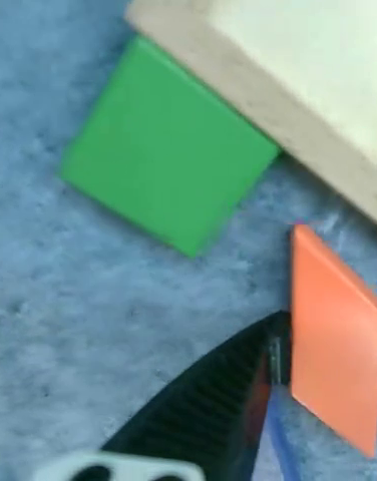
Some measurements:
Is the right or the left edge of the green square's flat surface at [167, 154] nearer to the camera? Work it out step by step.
Normal (right, down, forward): (-0.25, 0.40, -0.88)
Result: right

